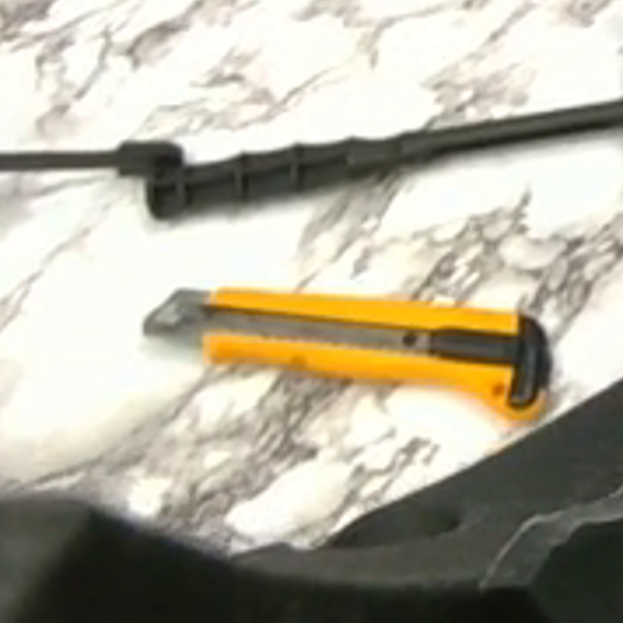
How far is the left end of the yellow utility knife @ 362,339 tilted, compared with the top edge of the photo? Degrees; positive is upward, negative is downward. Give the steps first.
Ends: left 148,313; right 553,363
Result: 7

